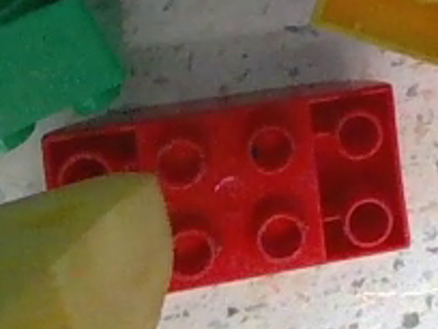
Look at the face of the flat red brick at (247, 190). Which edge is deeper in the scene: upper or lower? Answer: the lower edge
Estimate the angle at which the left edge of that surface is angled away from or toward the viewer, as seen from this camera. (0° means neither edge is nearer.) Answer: 0 degrees
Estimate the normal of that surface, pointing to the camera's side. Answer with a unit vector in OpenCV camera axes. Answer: [-0.04, 0.19, -0.98]
